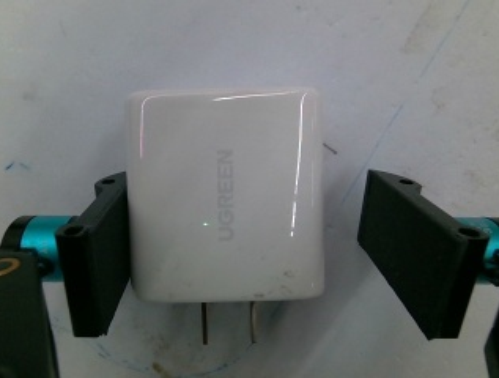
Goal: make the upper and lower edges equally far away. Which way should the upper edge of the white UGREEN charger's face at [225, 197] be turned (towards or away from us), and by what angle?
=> Turn it away from us by 3 degrees
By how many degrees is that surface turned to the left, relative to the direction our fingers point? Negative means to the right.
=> 2
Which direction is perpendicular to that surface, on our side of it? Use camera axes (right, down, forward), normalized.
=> [0.05, 0.03, -1.00]
